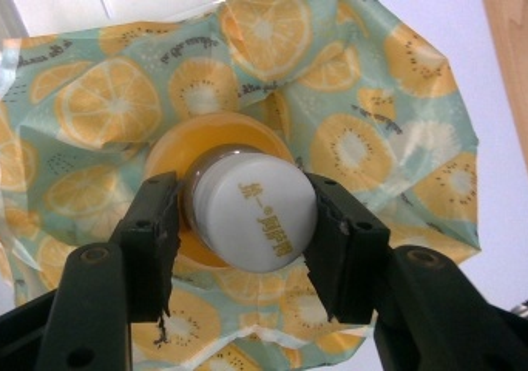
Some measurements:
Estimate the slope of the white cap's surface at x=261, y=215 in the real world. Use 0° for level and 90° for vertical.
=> 5°
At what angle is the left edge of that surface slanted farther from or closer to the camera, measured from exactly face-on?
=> Closer to the camera by 17°
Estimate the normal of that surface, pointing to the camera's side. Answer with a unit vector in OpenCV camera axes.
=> (0.30, 0.03, -0.95)
